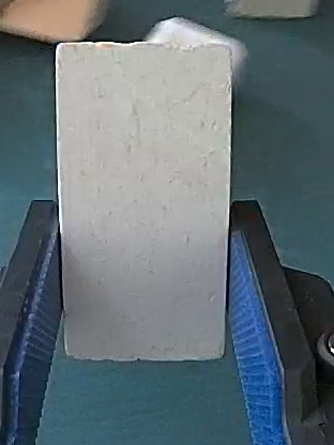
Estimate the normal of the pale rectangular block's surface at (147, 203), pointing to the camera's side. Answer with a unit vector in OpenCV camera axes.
(0.02, 0.29, -0.96)

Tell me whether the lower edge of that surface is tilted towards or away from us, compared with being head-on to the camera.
Away

